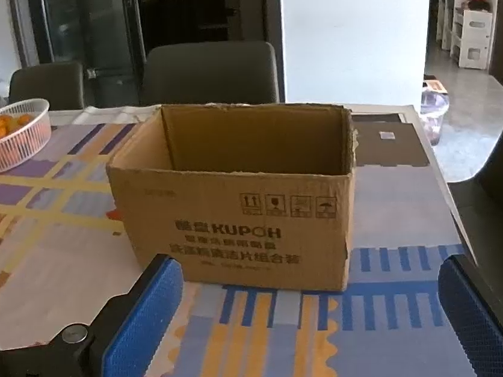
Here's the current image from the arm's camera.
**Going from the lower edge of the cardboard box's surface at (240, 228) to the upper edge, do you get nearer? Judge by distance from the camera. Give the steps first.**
Normal (right, down, forward): x=-0.21, y=0.60, z=-0.78
Result: yes

